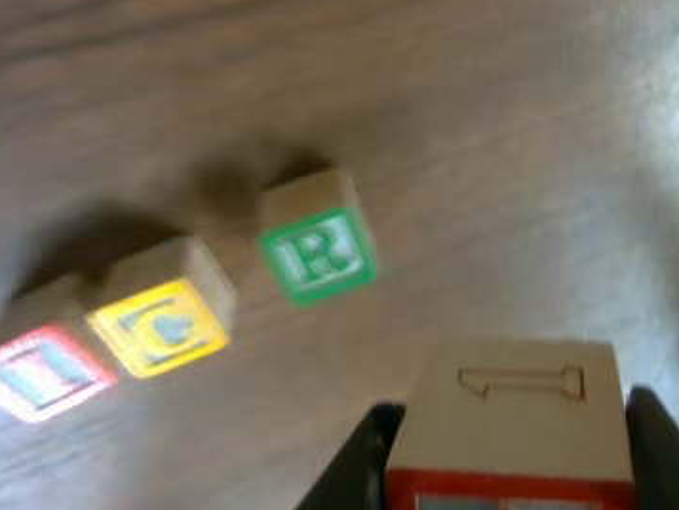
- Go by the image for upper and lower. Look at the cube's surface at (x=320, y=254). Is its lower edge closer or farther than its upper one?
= Farther.
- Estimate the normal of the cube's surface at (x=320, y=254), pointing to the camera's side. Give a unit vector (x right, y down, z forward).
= x=0.07, y=0.52, z=-0.85
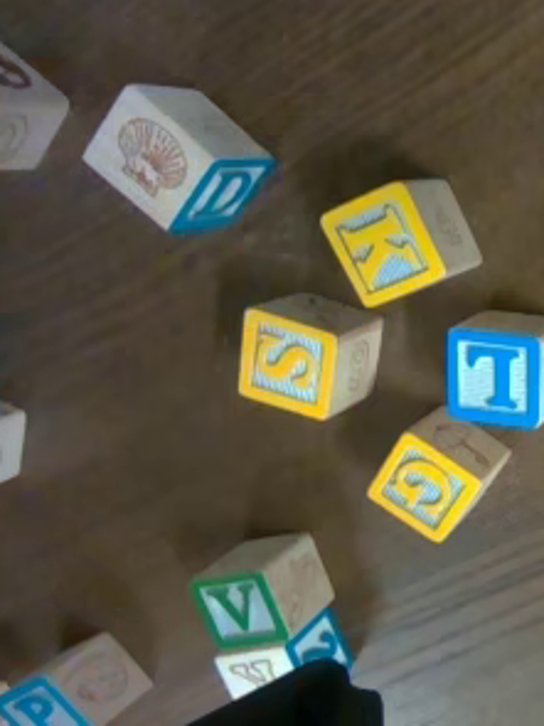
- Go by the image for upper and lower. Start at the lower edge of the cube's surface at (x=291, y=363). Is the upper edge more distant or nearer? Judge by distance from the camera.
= Nearer.
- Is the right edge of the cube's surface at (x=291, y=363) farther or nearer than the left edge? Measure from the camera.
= Nearer.
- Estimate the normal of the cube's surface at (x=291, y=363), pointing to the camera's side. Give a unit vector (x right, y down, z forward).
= x=-0.56, y=0.26, z=-0.78
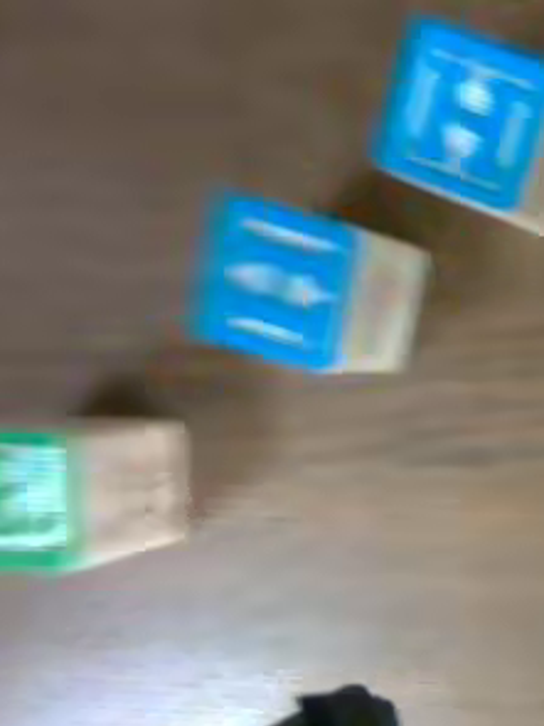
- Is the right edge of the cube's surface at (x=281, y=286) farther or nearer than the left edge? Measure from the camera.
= Nearer.
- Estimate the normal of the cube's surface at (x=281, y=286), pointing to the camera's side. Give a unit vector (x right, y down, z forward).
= x=-0.56, y=0.02, z=-0.83
